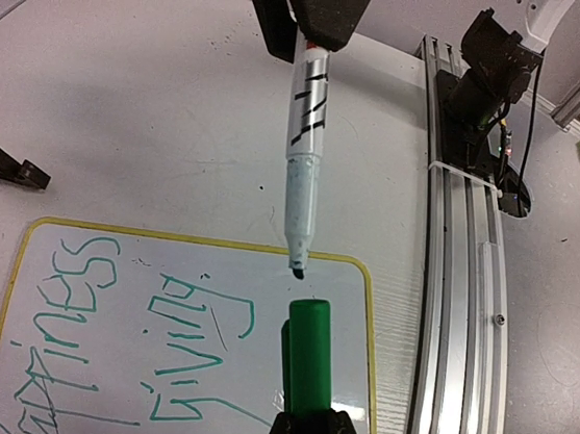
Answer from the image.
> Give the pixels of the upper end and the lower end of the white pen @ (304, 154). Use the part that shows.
(313, 30) and (296, 278)
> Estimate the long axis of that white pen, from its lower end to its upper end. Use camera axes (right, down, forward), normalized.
x=0.06, y=-1.00, z=0.06
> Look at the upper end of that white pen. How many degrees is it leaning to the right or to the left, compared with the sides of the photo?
to the right by 4°
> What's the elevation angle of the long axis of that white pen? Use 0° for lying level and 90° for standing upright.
28°
